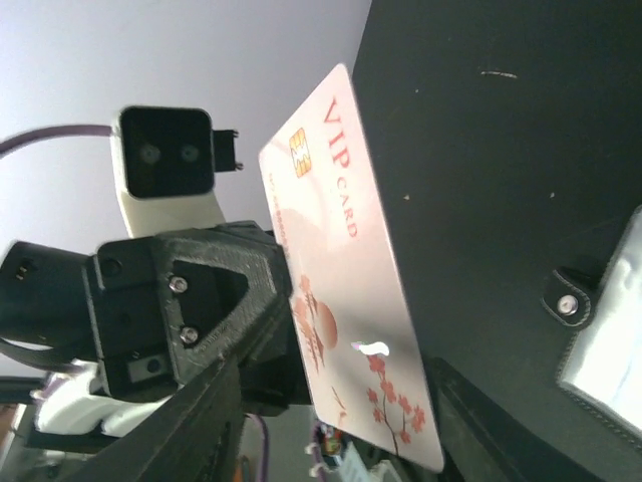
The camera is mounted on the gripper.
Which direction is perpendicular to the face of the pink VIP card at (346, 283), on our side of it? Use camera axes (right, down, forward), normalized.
x=-0.85, y=0.15, z=-0.51
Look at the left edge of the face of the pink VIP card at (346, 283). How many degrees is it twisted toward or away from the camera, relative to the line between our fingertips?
57 degrees away.
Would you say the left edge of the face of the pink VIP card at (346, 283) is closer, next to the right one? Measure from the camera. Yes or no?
No.
